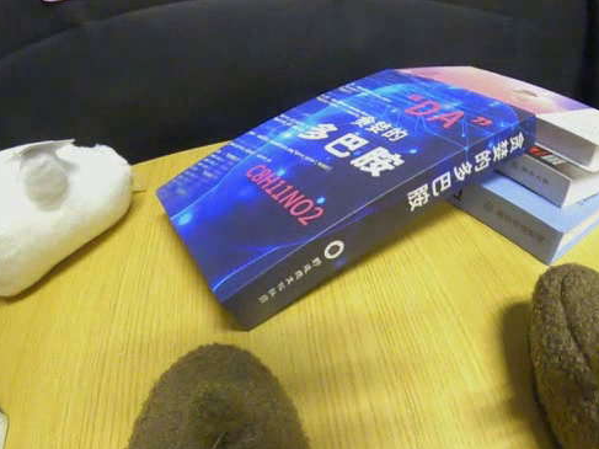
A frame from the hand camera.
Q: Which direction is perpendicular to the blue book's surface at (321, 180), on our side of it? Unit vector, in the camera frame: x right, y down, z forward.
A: [-0.33, -0.66, -0.67]
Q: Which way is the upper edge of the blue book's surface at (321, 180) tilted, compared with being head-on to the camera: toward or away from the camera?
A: away
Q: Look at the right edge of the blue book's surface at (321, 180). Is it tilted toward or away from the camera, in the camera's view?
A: toward
